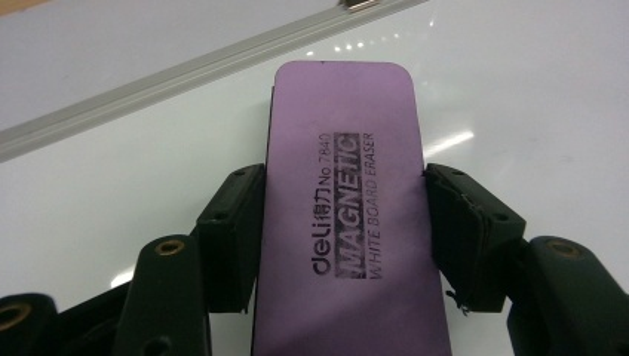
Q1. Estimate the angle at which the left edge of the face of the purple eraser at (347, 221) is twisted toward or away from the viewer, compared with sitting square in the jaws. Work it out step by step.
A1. Normal (right, down, forward): [0.02, -0.40, -0.91]
Line between the fingertips: [1.00, 0.00, 0.00]
Result: 1 degree toward

